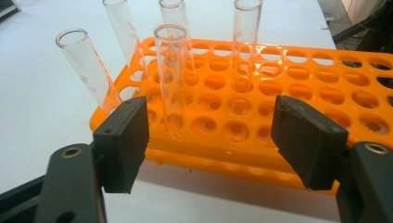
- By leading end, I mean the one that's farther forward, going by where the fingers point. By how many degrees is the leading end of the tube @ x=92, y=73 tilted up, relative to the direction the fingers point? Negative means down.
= -52
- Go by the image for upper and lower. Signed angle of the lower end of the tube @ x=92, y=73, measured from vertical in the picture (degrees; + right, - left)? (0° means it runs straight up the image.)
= 31
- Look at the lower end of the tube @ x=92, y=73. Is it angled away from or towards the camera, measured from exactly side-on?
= Away
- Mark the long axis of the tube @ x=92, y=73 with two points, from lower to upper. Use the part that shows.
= x=115, y=110 and x=66, y=30
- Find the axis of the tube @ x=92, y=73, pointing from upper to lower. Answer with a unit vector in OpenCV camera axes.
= x=0.01, y=0.56, z=0.83
